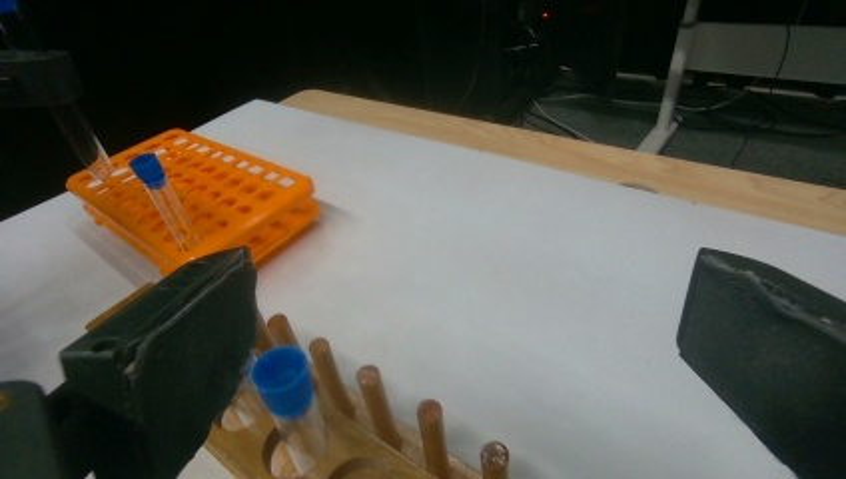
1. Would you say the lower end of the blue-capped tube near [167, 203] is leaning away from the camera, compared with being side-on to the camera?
yes
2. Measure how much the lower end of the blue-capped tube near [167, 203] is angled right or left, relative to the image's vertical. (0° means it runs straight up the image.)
right by 29°
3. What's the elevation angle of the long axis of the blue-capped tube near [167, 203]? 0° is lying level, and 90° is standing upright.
84°
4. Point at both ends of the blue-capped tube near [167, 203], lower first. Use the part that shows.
[191, 248] and [141, 155]
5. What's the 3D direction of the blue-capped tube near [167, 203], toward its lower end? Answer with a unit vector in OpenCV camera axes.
[0.03, 0.73, 0.69]
